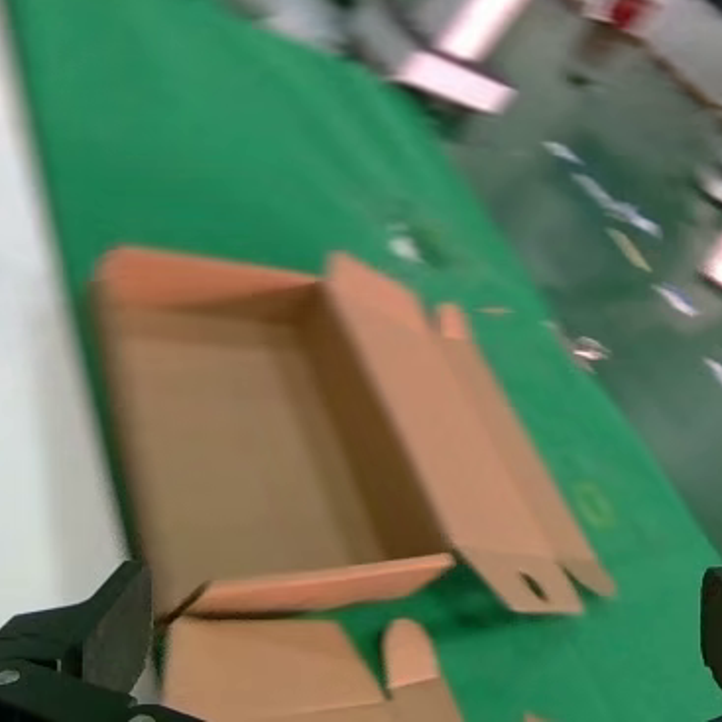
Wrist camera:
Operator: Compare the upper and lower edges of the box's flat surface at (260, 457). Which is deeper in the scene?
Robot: The upper edge
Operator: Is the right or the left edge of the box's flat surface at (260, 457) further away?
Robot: The right edge
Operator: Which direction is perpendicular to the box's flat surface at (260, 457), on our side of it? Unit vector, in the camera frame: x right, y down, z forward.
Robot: [0.53, -0.62, -0.58]
